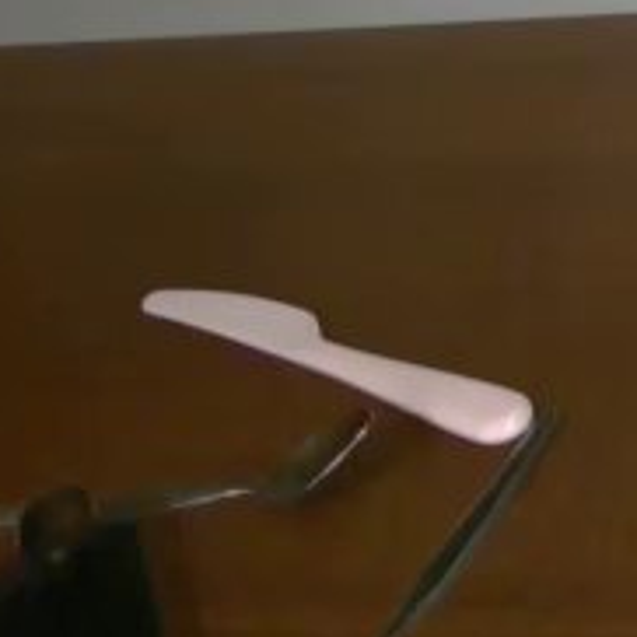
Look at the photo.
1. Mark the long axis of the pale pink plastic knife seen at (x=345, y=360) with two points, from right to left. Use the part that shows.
(x=526, y=431) and (x=152, y=283)
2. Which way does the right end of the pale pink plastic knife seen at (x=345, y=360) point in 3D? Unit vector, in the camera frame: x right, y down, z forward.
x=0.64, y=0.26, z=-0.72
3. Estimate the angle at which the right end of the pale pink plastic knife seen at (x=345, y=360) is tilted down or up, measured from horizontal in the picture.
down by 22°
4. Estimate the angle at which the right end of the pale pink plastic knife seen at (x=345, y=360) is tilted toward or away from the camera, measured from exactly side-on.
toward by 45°
